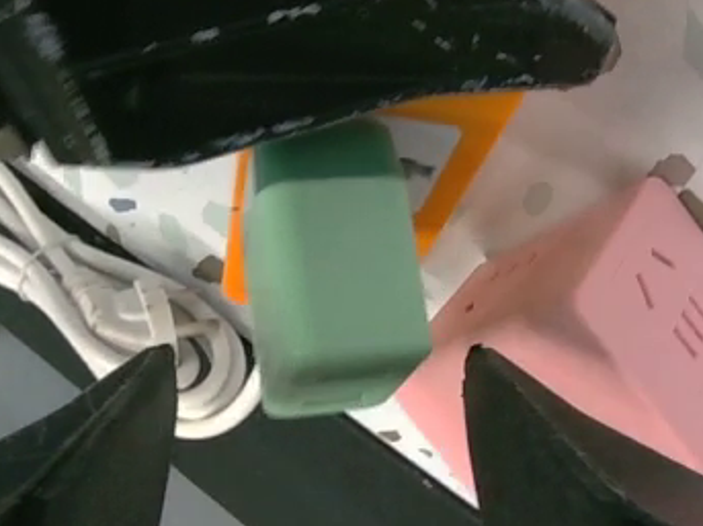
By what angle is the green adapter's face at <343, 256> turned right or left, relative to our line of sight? 9° right
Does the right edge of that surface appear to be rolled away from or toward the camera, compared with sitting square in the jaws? away from the camera
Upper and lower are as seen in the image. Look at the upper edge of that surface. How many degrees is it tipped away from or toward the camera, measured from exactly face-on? 15° away from the camera
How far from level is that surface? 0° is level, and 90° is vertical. 63°
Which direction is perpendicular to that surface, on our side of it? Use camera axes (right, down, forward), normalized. x=0.17, y=-0.25, z=-0.95
